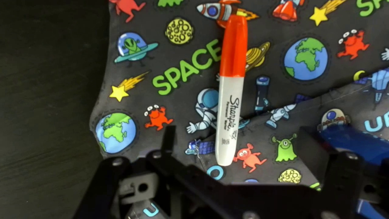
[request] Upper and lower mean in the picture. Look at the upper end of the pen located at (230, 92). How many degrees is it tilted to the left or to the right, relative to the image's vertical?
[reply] 6 degrees to the right
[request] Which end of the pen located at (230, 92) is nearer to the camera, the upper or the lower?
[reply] the upper end
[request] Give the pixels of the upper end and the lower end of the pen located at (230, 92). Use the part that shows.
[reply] (238, 15) and (223, 166)
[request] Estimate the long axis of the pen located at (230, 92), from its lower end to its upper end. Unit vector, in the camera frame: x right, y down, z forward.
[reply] x=0.06, y=-0.96, z=-0.27
